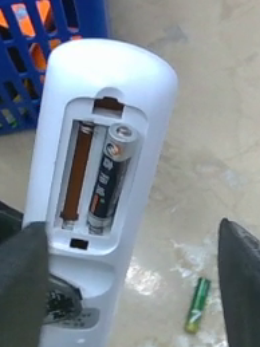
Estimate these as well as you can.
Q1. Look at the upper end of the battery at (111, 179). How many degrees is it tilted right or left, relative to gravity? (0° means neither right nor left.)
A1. 34° right.

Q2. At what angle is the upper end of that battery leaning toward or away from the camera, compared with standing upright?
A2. 24° away.

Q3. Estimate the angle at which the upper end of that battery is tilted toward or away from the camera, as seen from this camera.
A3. 33° toward.

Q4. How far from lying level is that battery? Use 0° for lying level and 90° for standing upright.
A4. 51°.

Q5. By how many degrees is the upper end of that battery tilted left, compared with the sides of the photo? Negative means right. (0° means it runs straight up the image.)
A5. -16

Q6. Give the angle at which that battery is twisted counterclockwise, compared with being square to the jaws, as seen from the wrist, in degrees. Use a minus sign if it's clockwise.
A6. -16

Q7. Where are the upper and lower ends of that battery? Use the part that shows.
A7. (126, 124) and (95, 234)

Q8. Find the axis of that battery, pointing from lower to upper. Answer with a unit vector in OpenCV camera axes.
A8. [0.25, -0.82, -0.51]

